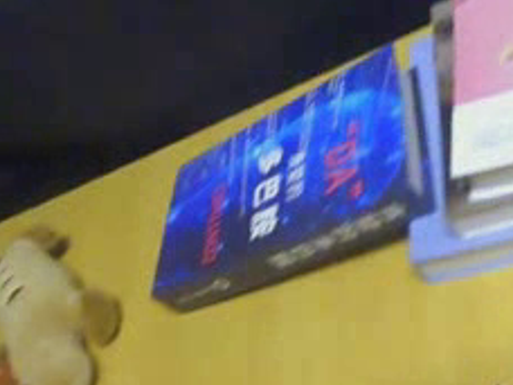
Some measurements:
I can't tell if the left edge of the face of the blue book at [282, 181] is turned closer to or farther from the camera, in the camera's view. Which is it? farther from the camera
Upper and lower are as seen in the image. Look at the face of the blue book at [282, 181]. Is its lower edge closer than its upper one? yes
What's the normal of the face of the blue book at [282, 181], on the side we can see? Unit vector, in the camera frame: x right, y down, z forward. (-0.67, -0.52, -0.53)
